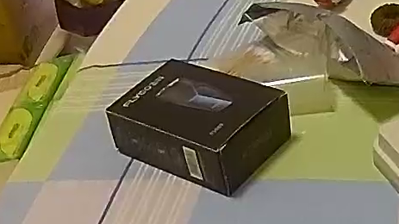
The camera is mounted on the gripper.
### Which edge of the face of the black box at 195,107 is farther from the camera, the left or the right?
the left edge

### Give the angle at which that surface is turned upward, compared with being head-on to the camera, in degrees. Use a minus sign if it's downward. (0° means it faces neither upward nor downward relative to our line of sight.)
56

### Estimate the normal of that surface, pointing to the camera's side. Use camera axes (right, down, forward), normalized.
x=-0.22, y=-0.80, z=-0.56

